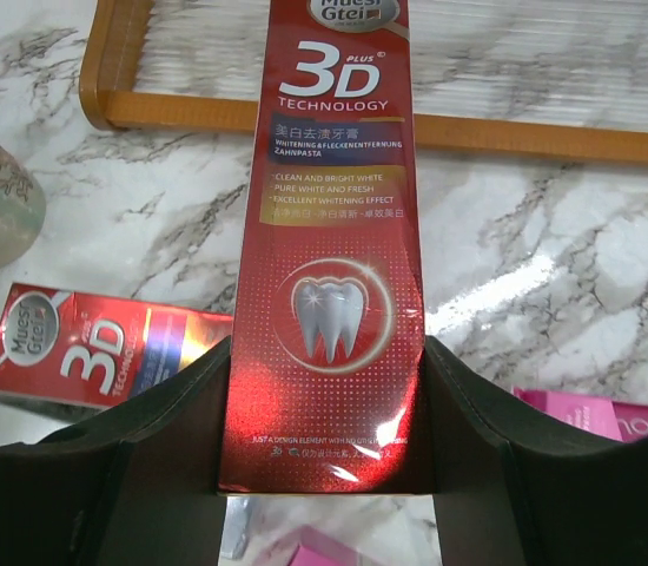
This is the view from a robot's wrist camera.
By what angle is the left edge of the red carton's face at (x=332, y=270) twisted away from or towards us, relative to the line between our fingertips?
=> 5 degrees towards
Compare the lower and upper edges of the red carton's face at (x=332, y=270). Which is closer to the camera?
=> lower
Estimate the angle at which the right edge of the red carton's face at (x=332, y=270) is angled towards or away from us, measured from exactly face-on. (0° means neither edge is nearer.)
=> 2 degrees away
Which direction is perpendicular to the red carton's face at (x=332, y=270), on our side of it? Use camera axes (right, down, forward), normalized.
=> x=0.02, y=-0.40, z=-0.92
